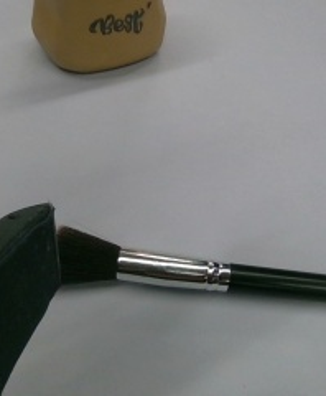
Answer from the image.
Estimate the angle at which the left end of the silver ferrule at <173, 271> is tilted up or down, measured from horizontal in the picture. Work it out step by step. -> Ends: left <117, 264>; right <229, 279>
Result: 8° up
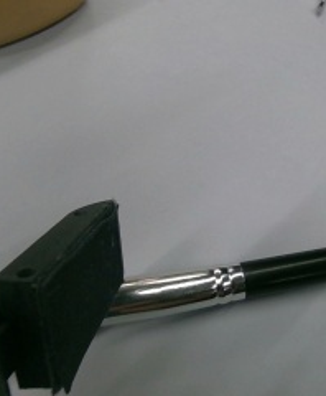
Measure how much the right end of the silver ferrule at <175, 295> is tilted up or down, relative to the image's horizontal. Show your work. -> Ends: right <245, 283>; left <101, 307>
Result: 9° up
